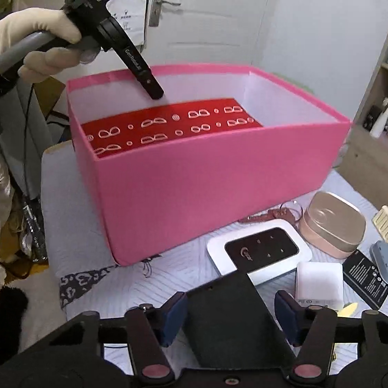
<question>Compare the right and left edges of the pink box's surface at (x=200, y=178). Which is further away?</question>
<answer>the right edge</answer>
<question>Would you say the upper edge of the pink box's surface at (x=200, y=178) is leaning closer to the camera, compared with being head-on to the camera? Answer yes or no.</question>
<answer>yes</answer>
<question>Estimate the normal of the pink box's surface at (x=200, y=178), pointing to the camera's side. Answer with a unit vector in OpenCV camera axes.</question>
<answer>x=0.48, y=0.61, z=-0.63</answer>
